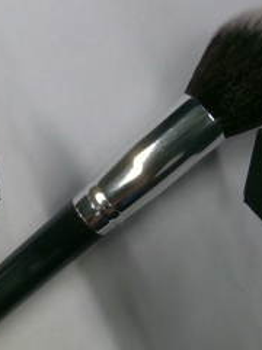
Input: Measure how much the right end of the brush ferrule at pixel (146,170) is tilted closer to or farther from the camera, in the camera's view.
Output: 5° closer to the camera
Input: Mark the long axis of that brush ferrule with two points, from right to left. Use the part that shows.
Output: (210,115) and (85,221)
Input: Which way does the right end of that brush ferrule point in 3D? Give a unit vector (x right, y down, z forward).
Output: (0.75, -0.64, -0.13)
